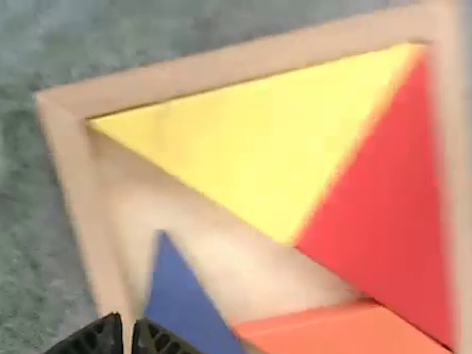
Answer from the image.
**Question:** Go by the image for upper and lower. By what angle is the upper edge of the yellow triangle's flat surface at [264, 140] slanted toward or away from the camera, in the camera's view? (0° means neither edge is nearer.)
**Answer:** 0°

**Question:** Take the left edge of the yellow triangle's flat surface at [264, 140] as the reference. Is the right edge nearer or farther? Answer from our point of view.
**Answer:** Farther

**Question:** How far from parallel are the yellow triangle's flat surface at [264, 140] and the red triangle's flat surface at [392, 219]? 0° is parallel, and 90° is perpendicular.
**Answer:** 0°

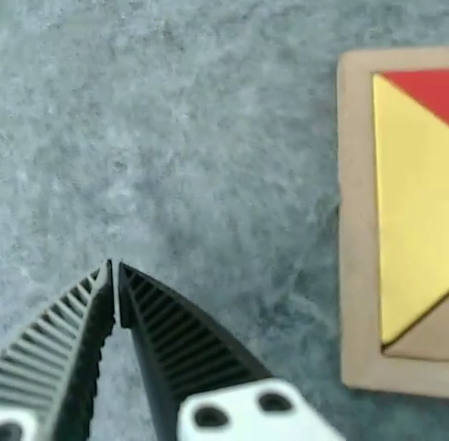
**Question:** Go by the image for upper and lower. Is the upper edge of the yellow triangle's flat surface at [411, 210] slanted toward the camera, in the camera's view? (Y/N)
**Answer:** N

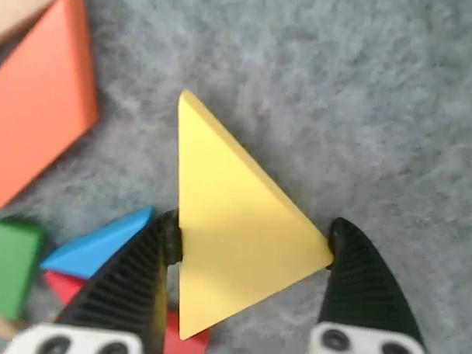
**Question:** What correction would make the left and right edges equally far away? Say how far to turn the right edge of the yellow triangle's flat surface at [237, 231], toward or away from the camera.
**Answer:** Turn it 7° away from the camera

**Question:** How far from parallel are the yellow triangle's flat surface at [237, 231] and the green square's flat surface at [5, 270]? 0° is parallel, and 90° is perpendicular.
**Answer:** 17°

